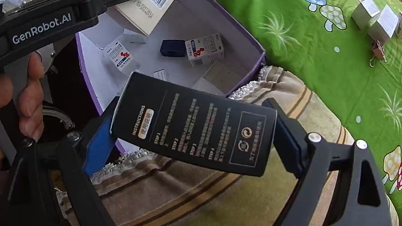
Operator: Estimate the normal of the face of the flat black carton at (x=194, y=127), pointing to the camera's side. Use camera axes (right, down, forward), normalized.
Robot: x=0.01, y=-0.13, z=-0.99
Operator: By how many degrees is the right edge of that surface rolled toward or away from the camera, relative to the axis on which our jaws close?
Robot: 1 deg toward
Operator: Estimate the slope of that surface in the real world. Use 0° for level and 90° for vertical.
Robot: 8 deg
